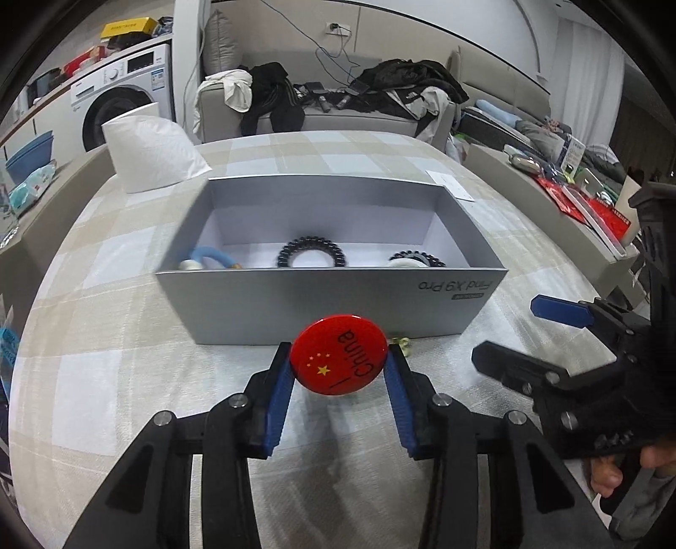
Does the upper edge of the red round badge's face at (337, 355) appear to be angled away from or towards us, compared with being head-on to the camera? towards
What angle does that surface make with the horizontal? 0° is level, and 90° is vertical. 60°
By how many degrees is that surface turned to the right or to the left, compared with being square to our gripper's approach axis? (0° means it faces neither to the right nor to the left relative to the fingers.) 7° right
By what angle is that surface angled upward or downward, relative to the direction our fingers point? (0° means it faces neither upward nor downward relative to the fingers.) 3° down
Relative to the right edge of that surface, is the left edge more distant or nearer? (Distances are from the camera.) nearer
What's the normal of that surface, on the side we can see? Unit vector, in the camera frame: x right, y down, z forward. [0.13, 0.27, -0.95]
